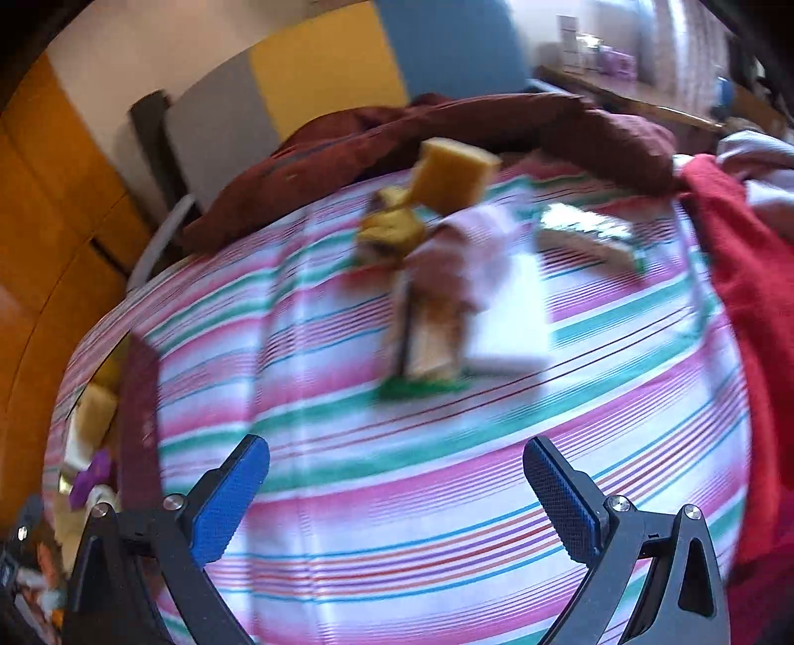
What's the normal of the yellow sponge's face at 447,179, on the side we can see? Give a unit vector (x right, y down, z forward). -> x=-0.53, y=0.45, z=-0.71
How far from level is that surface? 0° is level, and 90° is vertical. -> 66°
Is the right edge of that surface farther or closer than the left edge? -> Closer
